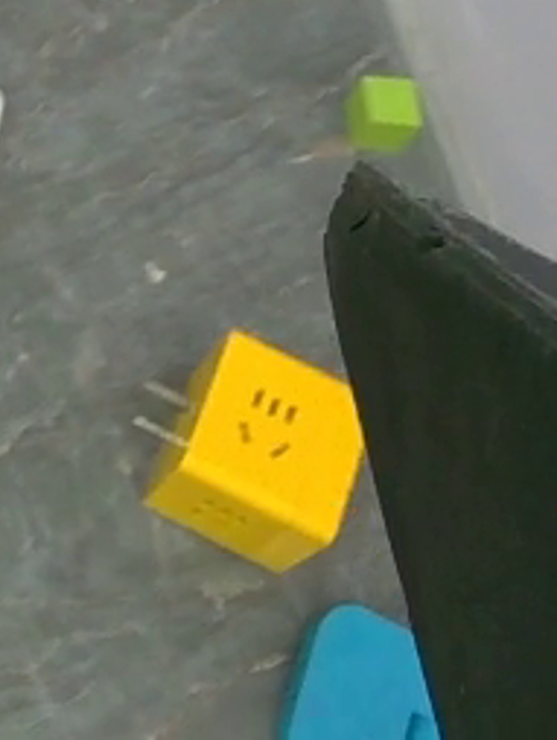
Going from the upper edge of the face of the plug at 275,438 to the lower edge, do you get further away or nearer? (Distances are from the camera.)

nearer

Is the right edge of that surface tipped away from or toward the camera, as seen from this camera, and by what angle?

19 deg away

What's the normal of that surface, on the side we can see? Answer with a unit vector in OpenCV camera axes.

[0.32, -0.32, -0.89]

